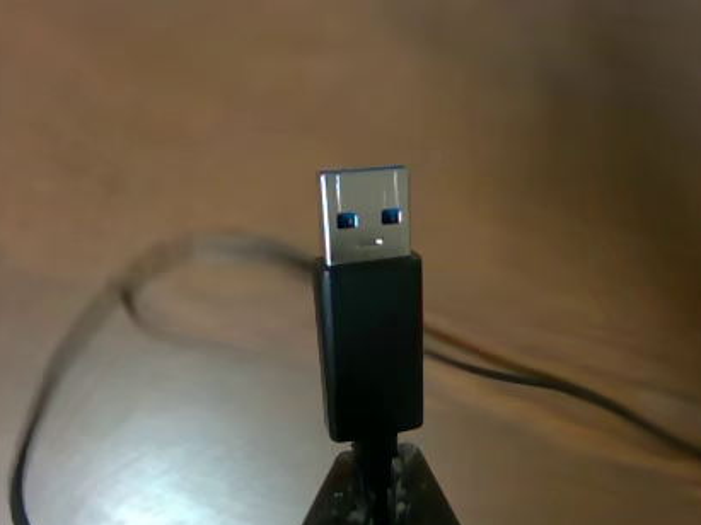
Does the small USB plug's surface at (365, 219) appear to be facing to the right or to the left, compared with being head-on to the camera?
right
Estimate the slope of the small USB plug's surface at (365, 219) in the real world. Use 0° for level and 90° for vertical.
14°
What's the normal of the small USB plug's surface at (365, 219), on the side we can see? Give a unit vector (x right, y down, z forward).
(0.19, 0.10, -0.98)
